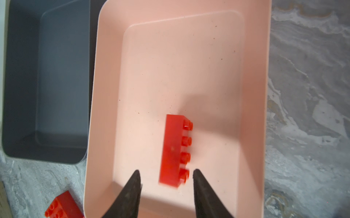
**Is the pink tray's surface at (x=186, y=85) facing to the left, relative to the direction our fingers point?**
Yes.

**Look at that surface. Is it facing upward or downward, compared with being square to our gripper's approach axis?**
Up.

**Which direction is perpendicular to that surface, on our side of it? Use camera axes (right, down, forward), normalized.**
(-0.21, -0.04, -0.98)

